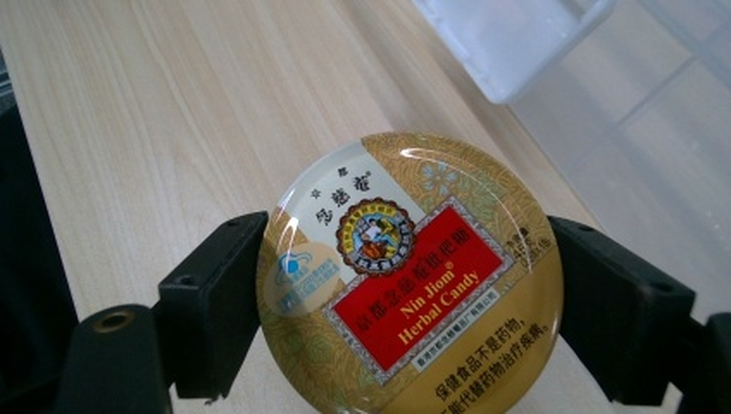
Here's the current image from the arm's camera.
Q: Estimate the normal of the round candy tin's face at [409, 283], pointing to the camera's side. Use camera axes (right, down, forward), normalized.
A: x=-0.02, y=-0.22, z=-0.98
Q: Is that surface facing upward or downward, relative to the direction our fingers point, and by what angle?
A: 30° up
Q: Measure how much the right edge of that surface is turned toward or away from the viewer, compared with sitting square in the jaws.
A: 2° toward
